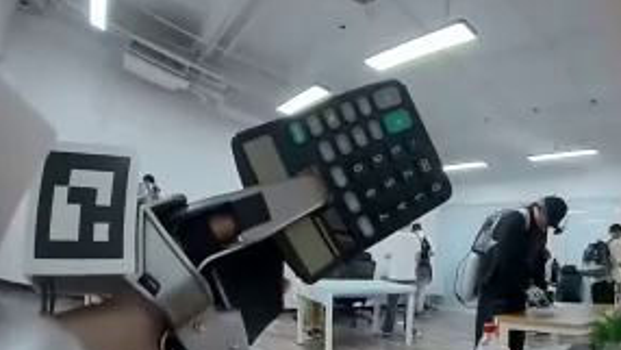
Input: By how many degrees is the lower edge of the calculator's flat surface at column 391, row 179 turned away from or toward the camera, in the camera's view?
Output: 1° toward the camera
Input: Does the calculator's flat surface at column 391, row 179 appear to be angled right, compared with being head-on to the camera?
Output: Yes
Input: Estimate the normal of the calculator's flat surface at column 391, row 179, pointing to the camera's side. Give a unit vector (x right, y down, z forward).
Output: x=0.13, y=-0.03, z=-0.99
